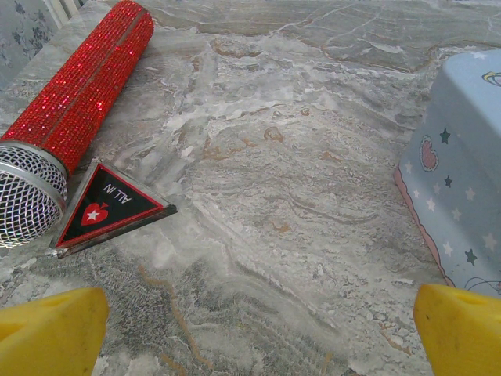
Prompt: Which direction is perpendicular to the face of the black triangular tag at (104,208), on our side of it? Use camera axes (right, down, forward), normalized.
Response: x=-0.03, y=-0.58, z=-0.81

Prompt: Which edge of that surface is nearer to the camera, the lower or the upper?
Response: lower

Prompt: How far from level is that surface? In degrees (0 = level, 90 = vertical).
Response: 2 degrees

